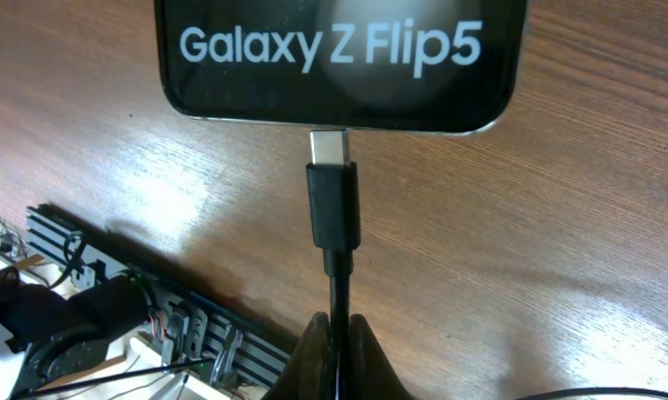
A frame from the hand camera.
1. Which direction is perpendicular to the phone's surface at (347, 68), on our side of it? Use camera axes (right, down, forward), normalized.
x=-0.28, y=0.25, z=-0.93
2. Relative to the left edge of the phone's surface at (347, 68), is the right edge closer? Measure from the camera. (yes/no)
Yes
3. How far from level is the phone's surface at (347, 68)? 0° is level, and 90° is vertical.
5°
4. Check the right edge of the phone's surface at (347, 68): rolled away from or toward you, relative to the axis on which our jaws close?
Toward
